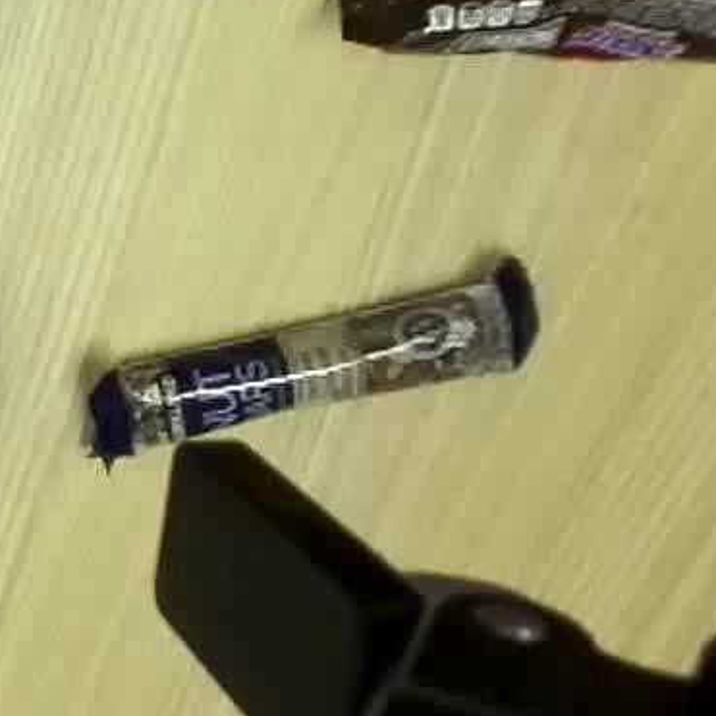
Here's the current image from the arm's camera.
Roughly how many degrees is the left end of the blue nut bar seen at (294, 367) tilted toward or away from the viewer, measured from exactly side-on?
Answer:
toward by 14 deg
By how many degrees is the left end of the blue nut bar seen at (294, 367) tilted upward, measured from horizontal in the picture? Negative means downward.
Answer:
-13
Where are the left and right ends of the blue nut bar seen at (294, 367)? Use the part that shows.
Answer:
(79, 416) and (542, 311)
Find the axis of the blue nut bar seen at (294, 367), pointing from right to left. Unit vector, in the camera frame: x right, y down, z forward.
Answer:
[-0.93, 0.25, -0.27]
